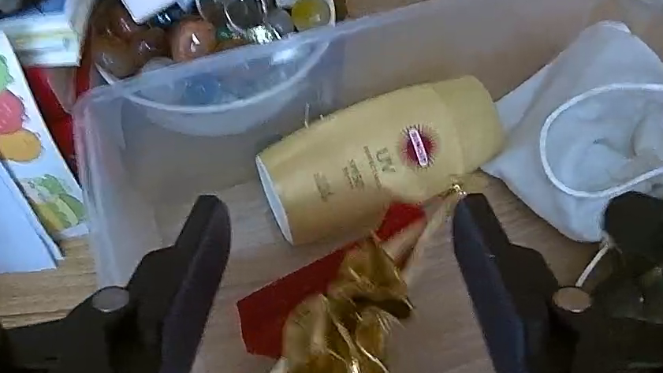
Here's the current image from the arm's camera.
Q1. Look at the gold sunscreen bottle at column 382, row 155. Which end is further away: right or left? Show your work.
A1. Ends: left column 268, row 202; right column 494, row 106
Axis, right to left (right, down, forward): [-0.90, 0.38, -0.23]
Result: right

